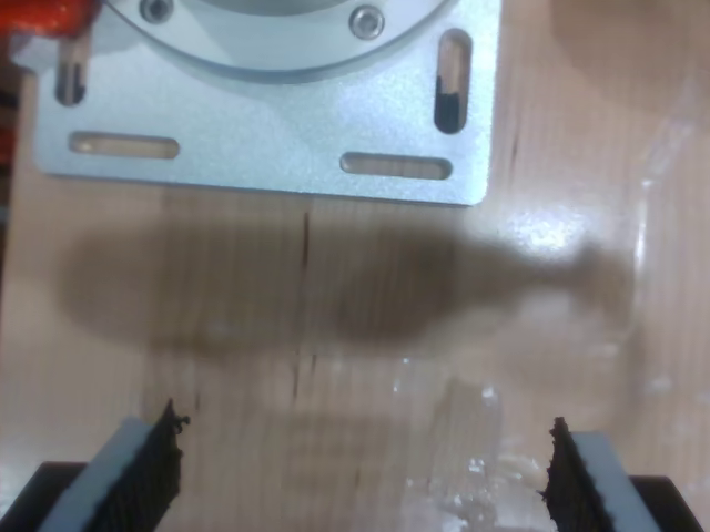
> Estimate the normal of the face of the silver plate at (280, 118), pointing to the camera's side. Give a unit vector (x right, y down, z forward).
x=-0.05, y=0.04, z=-1.00
